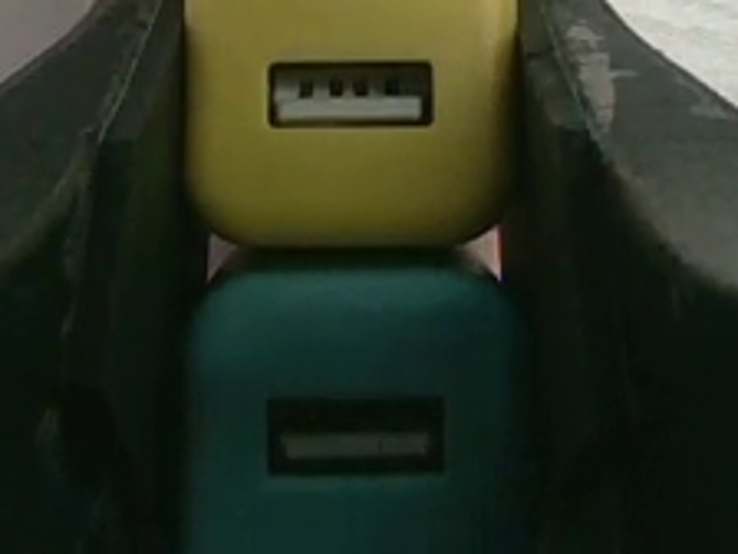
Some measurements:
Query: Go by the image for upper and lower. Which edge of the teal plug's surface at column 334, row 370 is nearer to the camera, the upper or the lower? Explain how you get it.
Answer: Normal (right, down, forward): [0.00, 0.16, -0.99]
Result: Upper
